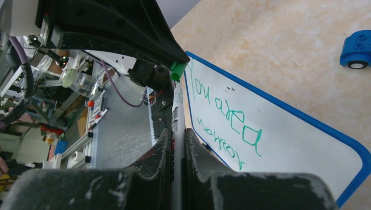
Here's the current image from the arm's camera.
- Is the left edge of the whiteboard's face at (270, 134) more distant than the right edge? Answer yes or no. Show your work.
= Normal (right, down, forward): [-0.85, 0.40, -0.34]
Result: Yes.
